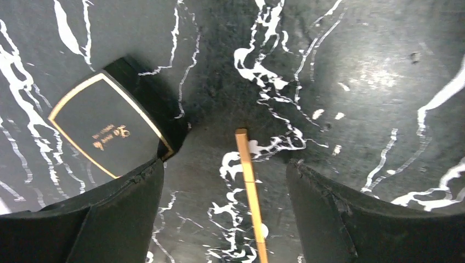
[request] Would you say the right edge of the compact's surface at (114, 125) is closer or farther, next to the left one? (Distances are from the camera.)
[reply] Closer
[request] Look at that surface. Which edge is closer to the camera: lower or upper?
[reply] Upper
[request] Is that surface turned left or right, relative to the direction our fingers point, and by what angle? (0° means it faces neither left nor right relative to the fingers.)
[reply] Left by 10°
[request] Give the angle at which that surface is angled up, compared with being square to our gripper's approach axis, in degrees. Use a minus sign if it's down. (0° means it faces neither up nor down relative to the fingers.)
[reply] 16
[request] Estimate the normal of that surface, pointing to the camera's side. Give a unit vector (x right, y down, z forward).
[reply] [-0.16, 0.55, -0.82]
